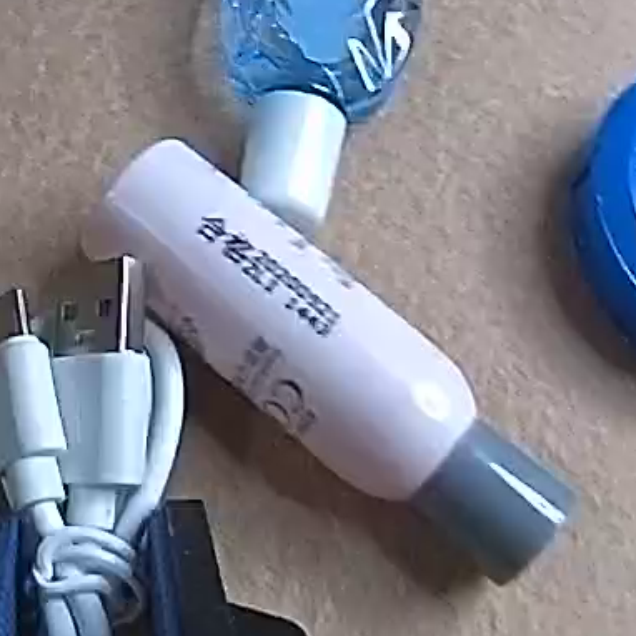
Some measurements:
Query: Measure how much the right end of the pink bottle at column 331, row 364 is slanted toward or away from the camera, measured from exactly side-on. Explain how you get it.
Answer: Ends: right column 540, row 553; left column 117, row 176
Axis, left to right (right, down, forward): x=0.75, y=0.65, z=-0.08
Result: toward by 2 deg
